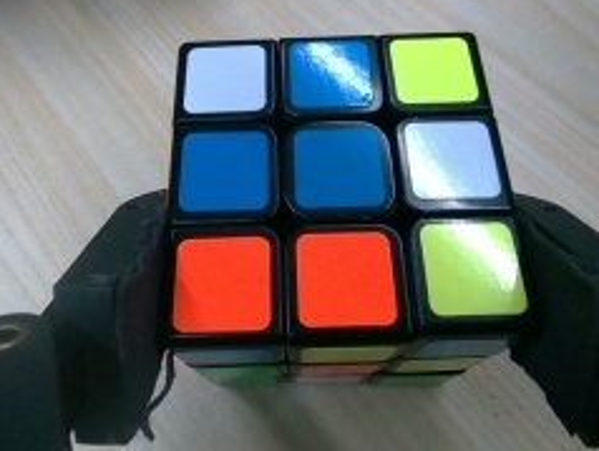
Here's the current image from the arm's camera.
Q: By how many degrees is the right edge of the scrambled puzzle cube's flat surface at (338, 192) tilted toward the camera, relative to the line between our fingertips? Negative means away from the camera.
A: 2
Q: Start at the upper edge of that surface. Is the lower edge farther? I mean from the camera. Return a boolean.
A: false
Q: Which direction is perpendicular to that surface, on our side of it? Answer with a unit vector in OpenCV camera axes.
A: [0.00, -0.34, -0.94]
